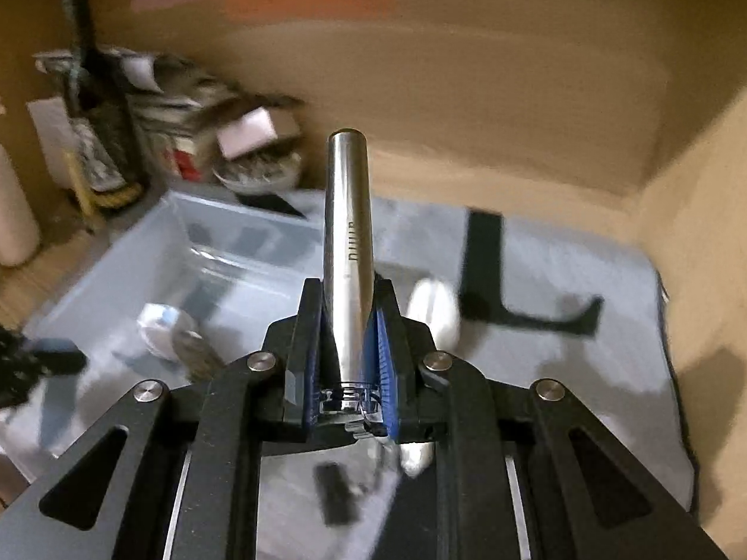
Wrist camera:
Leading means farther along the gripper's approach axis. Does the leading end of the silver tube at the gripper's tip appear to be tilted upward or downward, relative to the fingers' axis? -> upward
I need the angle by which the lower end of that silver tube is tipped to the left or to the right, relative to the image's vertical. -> 0°
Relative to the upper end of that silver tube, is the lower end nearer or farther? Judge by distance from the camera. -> nearer
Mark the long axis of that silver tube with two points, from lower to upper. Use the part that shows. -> (349, 383) and (349, 129)
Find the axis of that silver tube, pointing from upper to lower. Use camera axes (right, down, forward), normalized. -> x=0.03, y=0.90, z=-0.44
